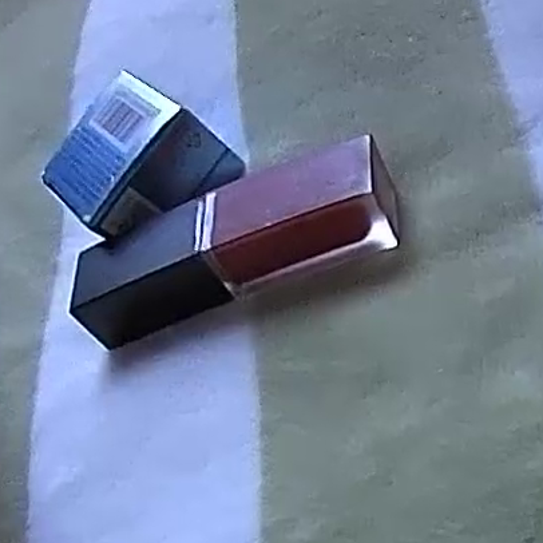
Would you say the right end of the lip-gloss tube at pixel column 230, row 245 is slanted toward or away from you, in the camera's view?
toward
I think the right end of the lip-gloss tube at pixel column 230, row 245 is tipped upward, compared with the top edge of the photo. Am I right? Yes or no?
yes
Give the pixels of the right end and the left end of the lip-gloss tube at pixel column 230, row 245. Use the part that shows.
column 394, row 188 and column 72, row 314
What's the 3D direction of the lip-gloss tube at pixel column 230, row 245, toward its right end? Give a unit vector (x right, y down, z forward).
(0.90, -0.29, -0.33)
